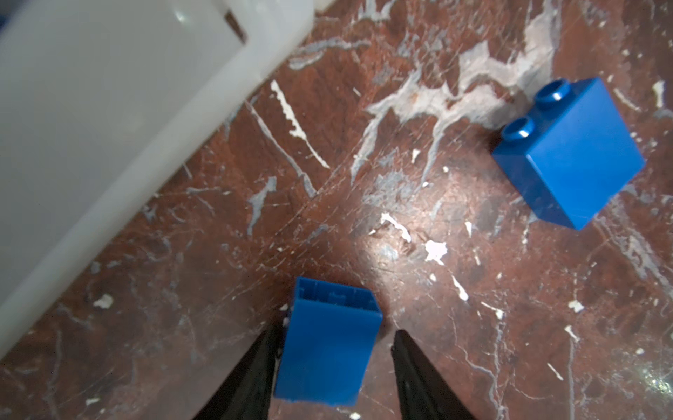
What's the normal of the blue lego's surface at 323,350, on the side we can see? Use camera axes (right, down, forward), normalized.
(0.12, 0.19, -0.98)
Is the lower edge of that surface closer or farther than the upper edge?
Farther
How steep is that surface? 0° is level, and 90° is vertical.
2 deg
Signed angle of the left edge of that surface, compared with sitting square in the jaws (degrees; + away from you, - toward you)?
-6
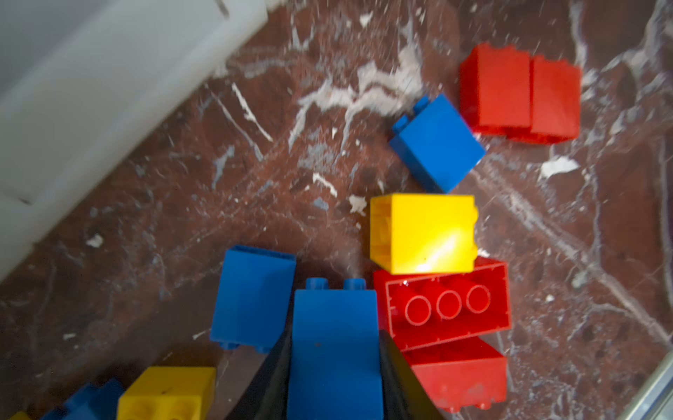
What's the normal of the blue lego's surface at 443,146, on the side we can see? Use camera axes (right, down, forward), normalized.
(0.14, 0.02, -0.99)
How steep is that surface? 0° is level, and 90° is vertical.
1 deg
